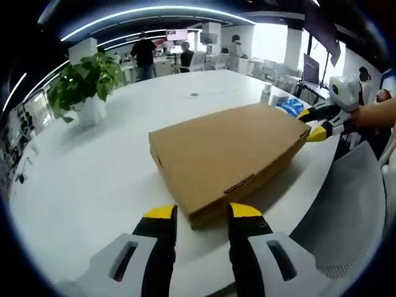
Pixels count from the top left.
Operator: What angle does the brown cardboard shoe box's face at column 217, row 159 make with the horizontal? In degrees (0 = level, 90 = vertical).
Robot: 3 deg
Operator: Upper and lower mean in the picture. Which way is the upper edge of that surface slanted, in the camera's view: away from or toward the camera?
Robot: away from the camera
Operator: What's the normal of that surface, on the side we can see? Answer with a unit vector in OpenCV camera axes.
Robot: (-0.06, -0.74, -0.66)
